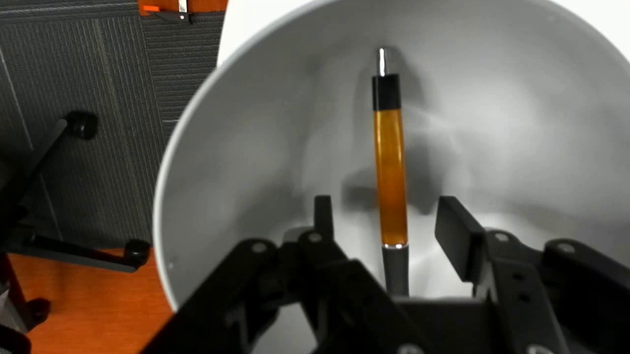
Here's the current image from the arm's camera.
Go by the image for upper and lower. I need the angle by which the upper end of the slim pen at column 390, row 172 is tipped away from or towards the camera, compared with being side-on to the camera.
19 deg towards.
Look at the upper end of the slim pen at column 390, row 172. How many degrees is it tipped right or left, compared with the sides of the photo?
3 deg left.
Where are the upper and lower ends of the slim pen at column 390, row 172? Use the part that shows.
column 384, row 48 and column 396, row 296
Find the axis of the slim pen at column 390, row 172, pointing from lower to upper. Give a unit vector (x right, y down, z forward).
x=-0.11, y=-0.95, z=-0.28
